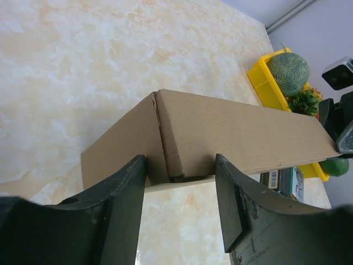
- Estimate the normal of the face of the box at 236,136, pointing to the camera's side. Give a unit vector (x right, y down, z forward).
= x=0.56, y=-0.40, z=-0.72
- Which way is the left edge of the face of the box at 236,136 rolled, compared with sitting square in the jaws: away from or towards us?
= Towards us.
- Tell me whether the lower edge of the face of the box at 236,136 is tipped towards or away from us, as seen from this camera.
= Towards us.
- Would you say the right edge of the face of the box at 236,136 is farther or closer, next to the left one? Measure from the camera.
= Farther.
